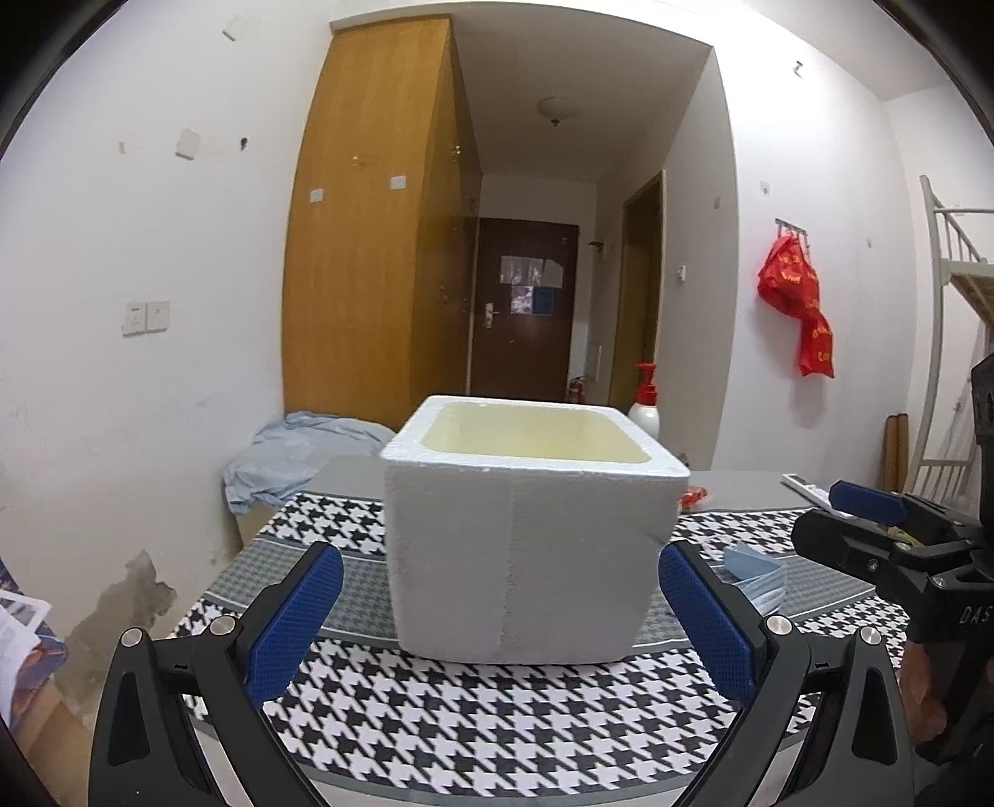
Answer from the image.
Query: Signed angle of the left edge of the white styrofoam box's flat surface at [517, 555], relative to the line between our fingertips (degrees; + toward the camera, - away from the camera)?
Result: 0
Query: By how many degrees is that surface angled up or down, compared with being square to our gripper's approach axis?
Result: down by 1 deg
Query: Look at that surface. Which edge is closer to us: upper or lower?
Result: upper
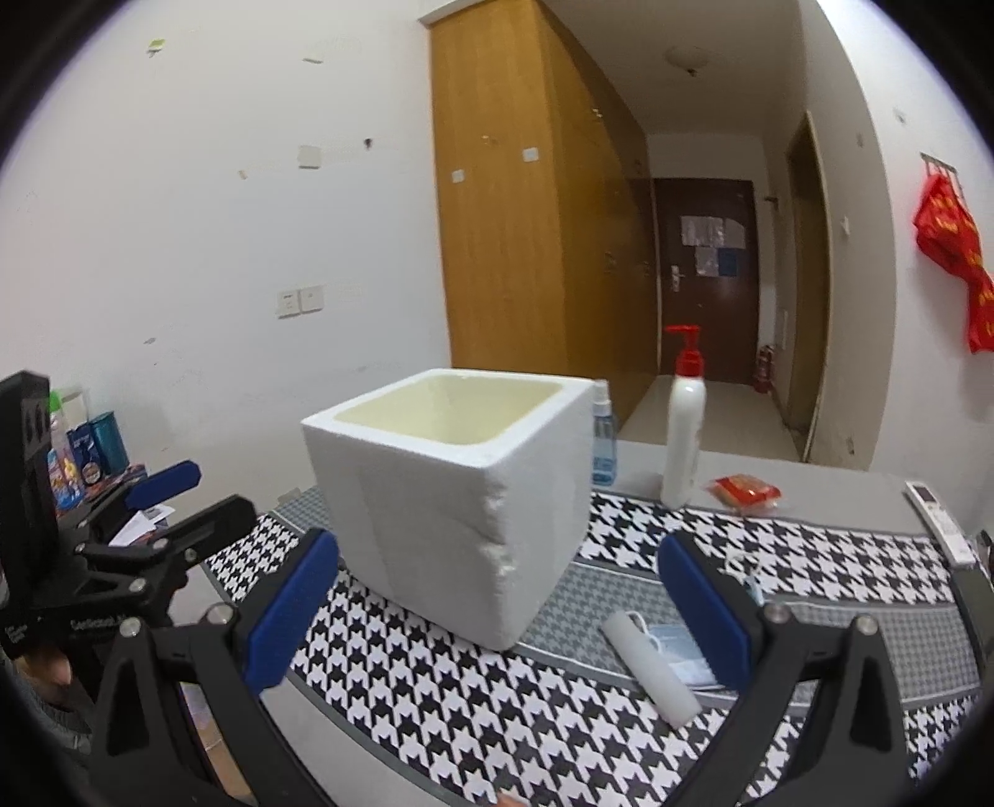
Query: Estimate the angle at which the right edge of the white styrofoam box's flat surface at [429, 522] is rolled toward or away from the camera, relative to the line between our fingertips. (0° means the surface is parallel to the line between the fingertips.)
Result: toward by 29 deg
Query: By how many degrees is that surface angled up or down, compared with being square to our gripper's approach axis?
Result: down by 8 deg
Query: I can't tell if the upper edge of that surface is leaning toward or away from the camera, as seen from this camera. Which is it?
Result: toward
